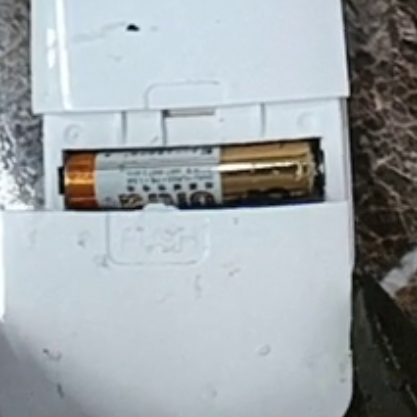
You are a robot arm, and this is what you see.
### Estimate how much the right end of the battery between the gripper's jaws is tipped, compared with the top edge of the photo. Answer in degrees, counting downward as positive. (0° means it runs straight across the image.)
-3

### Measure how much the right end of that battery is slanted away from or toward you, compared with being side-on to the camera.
6° toward

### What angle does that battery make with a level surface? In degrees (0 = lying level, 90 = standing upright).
0°

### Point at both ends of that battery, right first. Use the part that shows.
(321,168) and (63,182)

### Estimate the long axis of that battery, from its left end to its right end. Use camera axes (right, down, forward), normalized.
[1.00, -0.05, -0.07]

